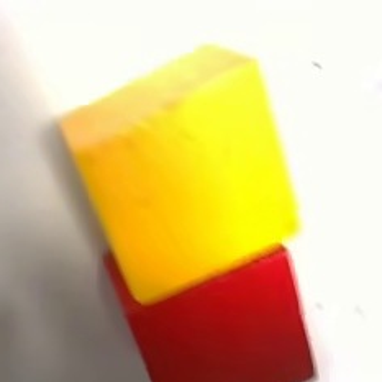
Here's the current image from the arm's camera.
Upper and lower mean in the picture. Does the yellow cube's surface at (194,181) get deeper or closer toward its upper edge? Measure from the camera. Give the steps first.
Normal (right, down, forward): [0.25, 0.26, -0.93]
Result: Closer.
